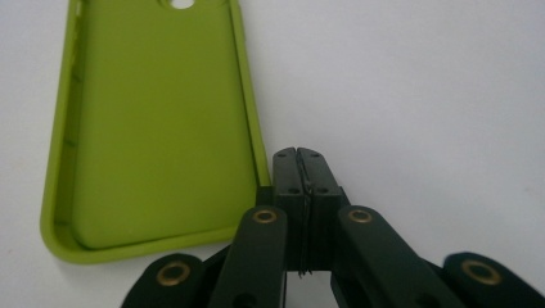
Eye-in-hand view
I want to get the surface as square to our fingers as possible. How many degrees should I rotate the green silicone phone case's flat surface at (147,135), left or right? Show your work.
Normal (right, down, forward): x=0.07, y=-0.35, z=-0.94
Fingers: x=-0.01, y=-0.31, z=0.95
Result: Turn it 4° left
